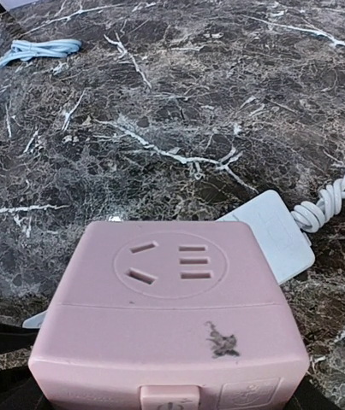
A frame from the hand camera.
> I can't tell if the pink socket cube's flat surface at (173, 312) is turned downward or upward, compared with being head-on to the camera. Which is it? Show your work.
Normal (right, down, forward): x=0.02, y=-0.89, z=-0.45
Result: Upward
